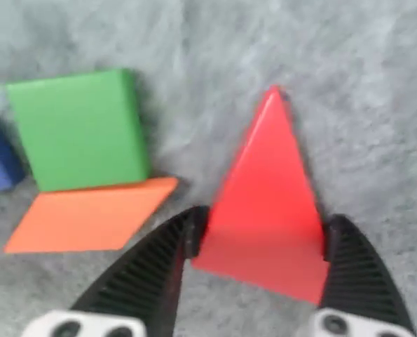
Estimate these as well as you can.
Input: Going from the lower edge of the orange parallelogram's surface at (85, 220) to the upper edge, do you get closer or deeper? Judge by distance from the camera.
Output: Closer
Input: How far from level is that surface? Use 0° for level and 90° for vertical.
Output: 1°
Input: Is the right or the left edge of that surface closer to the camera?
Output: The right edge
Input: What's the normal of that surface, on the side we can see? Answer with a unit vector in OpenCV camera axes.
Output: x=-0.07, y=0.48, z=-0.87
